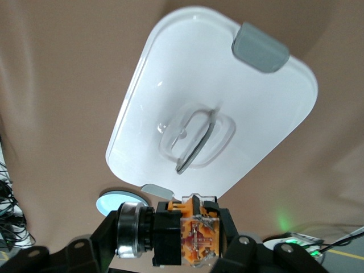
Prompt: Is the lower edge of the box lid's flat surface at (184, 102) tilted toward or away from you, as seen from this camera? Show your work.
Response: Normal (right, down, forward): x=-0.08, y=0.65, z=-0.76
Result: Away from me.

